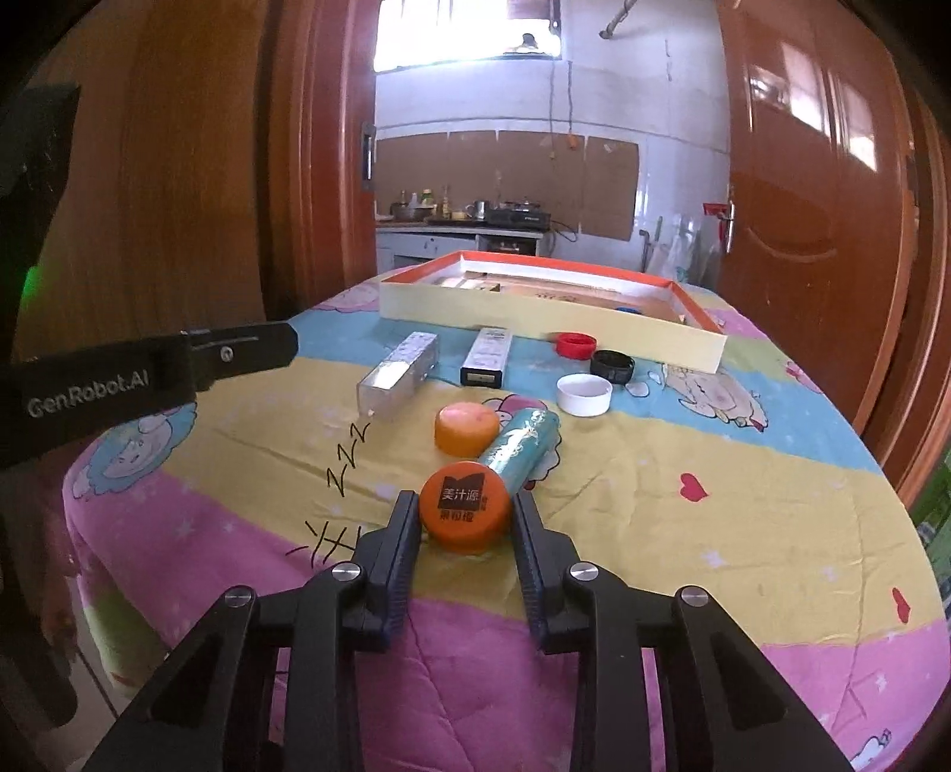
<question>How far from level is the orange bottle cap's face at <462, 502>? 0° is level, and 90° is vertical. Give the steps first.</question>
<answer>Normal (right, down, forward): x=-0.16, y=-0.67, z=-0.72
Up: x=0.04, y=-0.88, z=-0.48
Result: 22°</answer>
